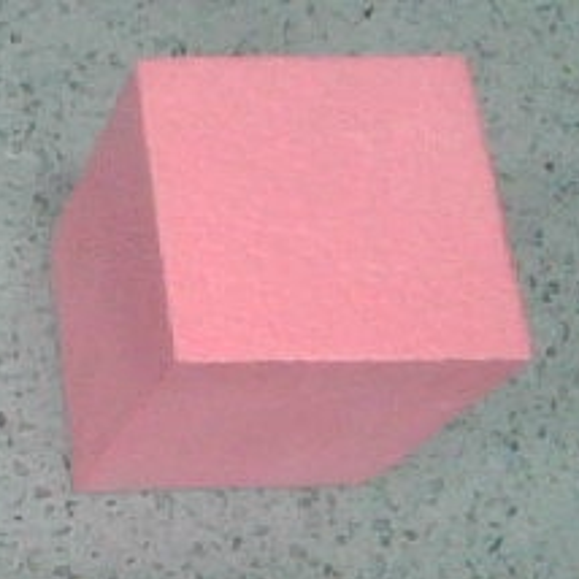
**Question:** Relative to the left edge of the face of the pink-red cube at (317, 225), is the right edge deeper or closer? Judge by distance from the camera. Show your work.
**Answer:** Normal (right, down, forward): x=0.37, y=-0.47, z=-0.80
Result: deeper

